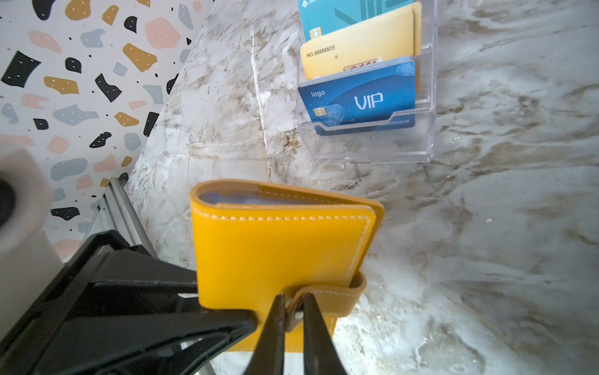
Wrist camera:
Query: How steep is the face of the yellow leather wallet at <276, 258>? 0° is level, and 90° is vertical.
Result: 56°.
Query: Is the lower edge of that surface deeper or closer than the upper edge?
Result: Deeper.
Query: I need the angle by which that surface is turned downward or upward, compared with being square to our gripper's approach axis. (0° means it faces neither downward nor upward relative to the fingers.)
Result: Downward by 6°.
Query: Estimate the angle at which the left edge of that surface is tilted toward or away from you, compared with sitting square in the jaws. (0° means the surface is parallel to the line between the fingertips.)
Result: Toward me by 2°.
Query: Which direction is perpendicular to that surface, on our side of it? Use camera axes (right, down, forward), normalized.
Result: (0.06, 0.55, -0.83)
